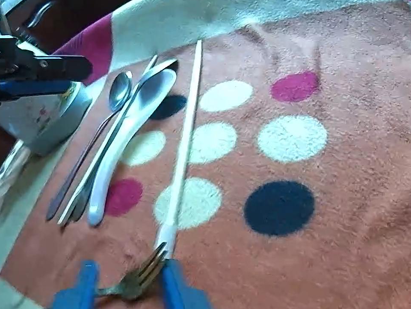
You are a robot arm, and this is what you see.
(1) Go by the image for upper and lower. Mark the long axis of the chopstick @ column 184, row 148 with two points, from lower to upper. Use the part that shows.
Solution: column 162, row 257 and column 200, row 39
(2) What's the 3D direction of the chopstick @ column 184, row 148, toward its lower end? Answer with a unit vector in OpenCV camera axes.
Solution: x=-0.11, y=0.81, z=-0.58
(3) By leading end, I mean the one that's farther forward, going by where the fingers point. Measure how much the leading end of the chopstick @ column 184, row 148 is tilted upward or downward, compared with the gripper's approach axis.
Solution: upward by 53°
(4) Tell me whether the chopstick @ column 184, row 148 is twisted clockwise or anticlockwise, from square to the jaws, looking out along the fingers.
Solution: clockwise
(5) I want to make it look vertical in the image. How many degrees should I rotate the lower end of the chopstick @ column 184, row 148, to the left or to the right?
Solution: turn it to the right by 10°
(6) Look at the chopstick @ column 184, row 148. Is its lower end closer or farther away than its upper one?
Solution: closer
